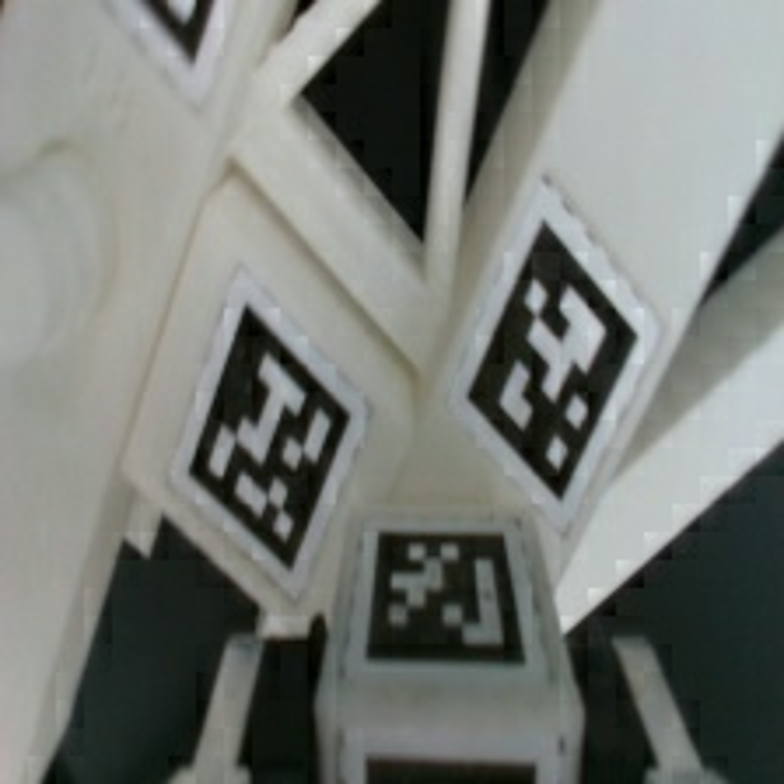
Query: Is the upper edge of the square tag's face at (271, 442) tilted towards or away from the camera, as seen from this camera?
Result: towards
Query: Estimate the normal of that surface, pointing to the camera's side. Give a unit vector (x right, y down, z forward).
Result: x=0.03, y=0.32, z=-0.95
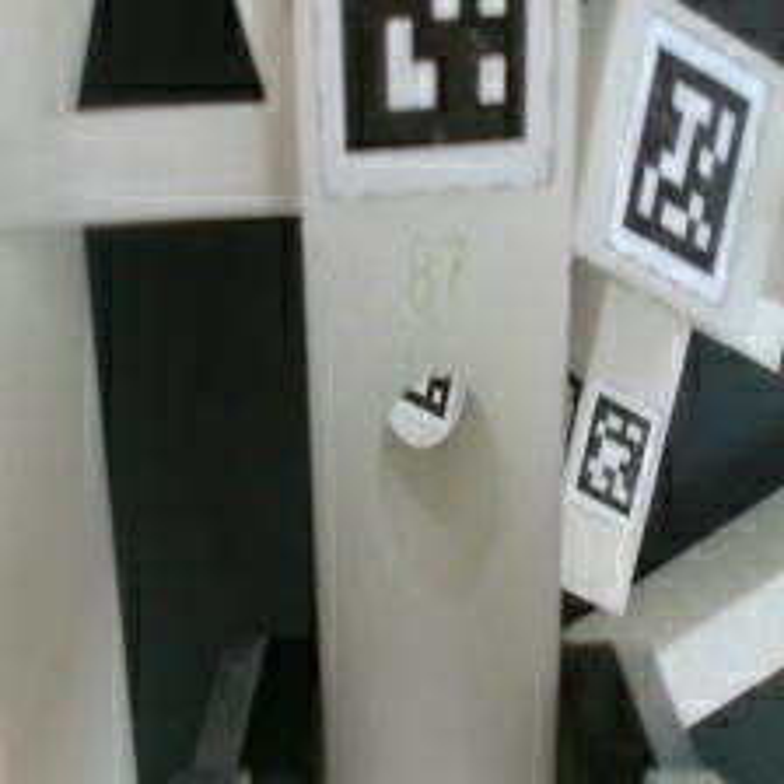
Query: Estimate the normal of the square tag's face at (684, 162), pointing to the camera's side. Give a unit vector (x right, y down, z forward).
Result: x=0.01, y=0.20, z=-0.98
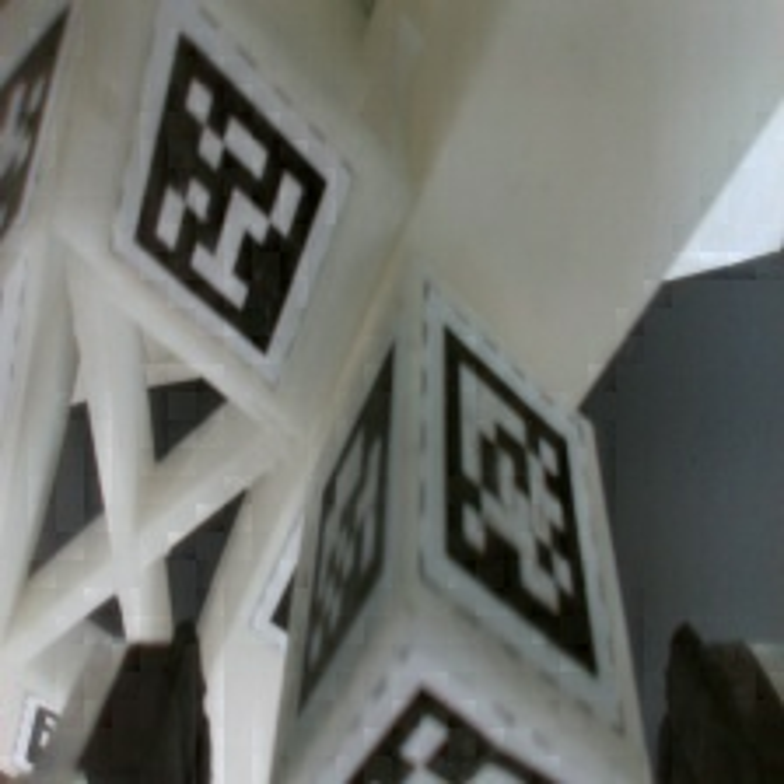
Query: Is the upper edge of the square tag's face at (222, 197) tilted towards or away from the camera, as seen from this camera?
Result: towards
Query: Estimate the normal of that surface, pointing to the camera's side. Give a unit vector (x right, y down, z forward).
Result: x=-0.05, y=0.64, z=-0.76
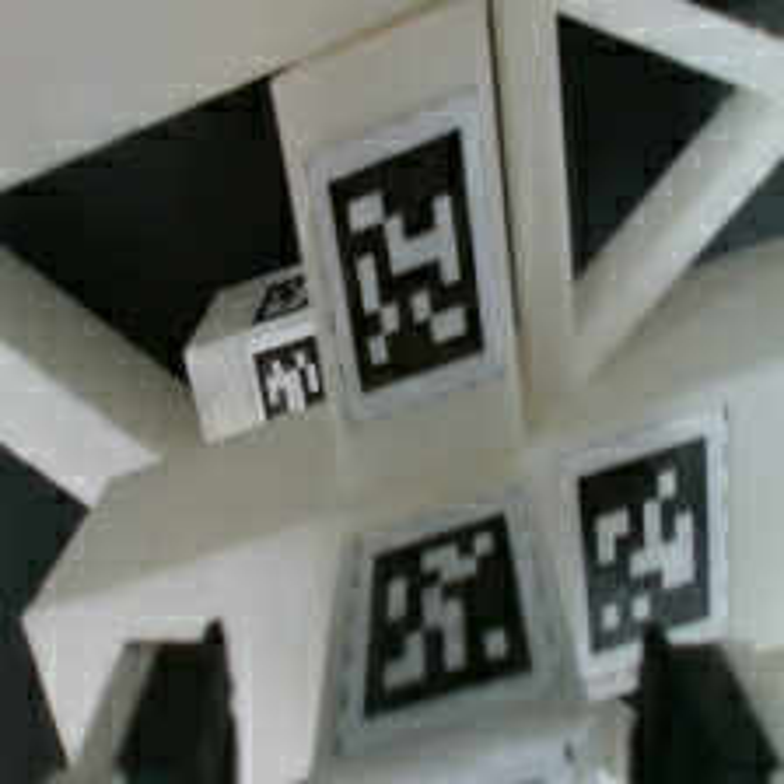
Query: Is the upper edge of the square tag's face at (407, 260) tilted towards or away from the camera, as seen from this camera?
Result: towards
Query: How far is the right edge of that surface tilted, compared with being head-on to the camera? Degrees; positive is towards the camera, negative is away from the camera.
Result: 2
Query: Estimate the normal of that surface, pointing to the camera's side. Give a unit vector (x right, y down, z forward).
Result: x=-0.05, y=0.40, z=-0.92
